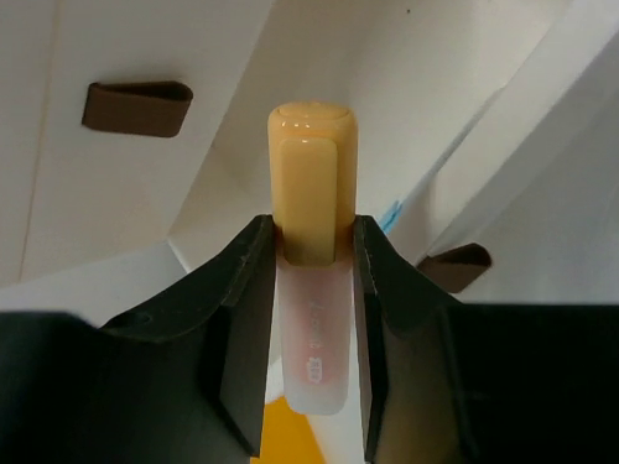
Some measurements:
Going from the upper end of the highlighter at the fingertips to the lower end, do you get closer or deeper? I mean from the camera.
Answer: deeper
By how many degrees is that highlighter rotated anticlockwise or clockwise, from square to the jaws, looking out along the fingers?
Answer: 0 deg
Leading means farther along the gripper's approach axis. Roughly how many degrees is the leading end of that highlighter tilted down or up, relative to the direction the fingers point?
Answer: up by 68 deg
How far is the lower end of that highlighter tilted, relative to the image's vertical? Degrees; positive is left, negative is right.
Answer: -2
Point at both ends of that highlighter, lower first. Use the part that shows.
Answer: x=319, y=414 and x=311, y=103
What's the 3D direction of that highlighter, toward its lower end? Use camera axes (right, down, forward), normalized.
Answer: [0.03, 0.82, 0.58]
